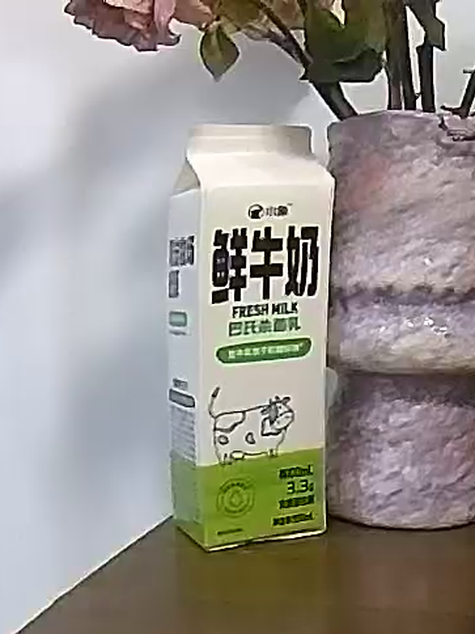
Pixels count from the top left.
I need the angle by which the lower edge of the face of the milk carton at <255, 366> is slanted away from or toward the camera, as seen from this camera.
5 degrees away from the camera
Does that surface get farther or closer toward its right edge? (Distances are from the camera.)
Farther
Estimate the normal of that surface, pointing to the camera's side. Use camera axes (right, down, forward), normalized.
[0.30, 0.04, -0.95]
